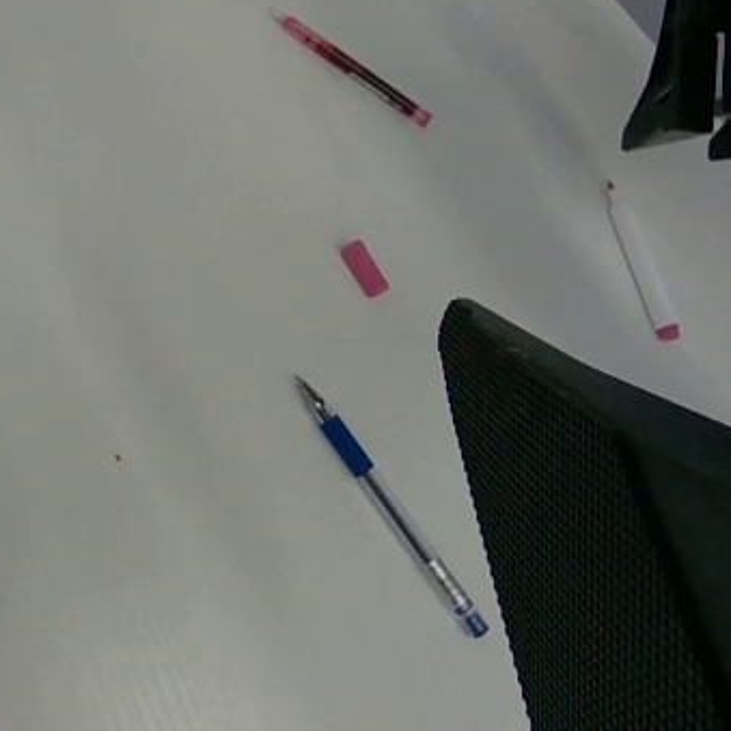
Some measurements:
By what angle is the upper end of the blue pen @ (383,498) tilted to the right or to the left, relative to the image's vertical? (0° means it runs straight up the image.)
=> Left by 36°
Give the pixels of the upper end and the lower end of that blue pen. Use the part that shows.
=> (295,376) and (483,634)
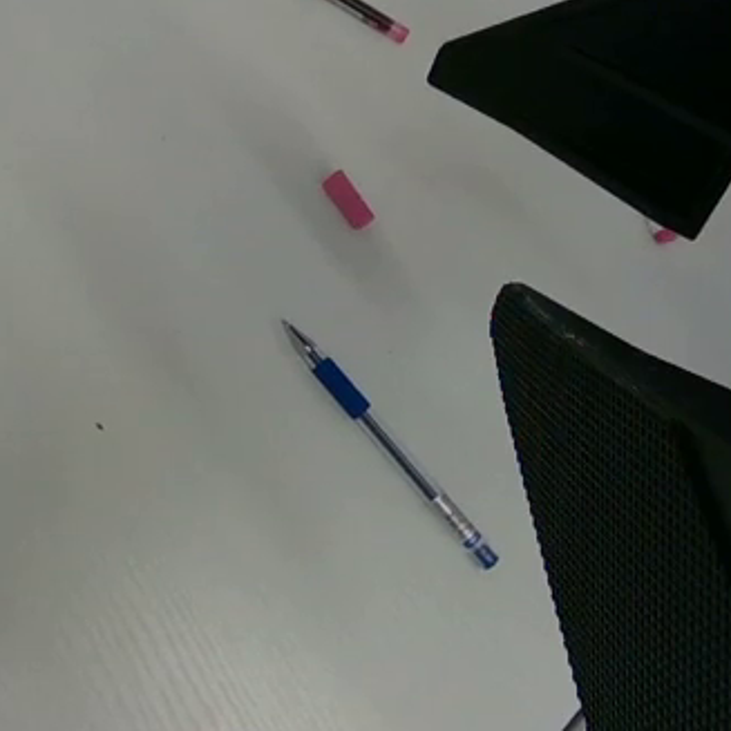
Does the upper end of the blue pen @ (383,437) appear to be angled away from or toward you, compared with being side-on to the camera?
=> Toward
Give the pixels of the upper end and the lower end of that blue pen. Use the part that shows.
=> (281,322) and (495,563)
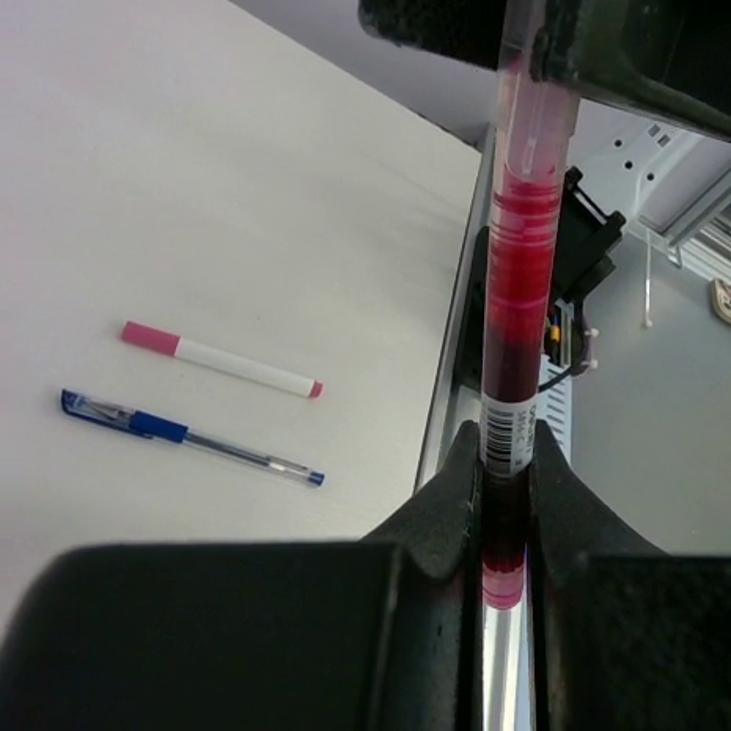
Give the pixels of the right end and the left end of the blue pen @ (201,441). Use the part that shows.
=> (324,479) and (58,398)
